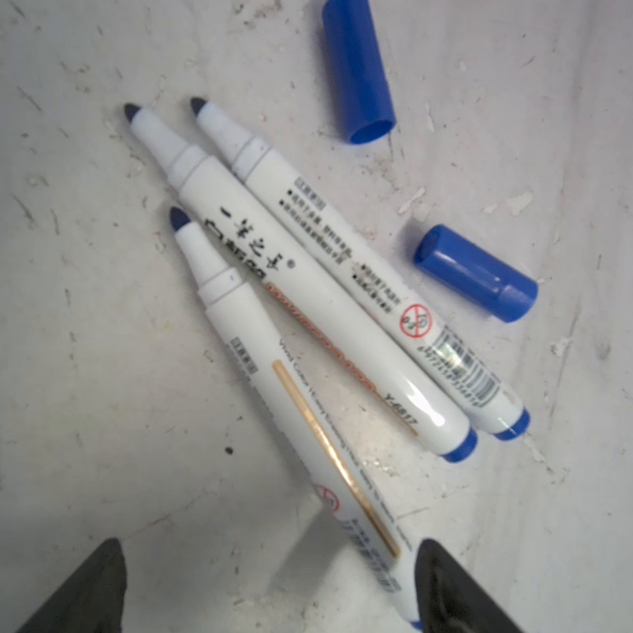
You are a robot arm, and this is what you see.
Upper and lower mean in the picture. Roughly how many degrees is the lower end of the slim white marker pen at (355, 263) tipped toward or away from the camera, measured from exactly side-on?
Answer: 12 degrees away from the camera
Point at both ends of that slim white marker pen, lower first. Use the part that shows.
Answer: (521, 433) and (193, 97)
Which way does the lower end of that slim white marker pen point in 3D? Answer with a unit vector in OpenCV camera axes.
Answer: x=0.73, y=0.67, z=0.17
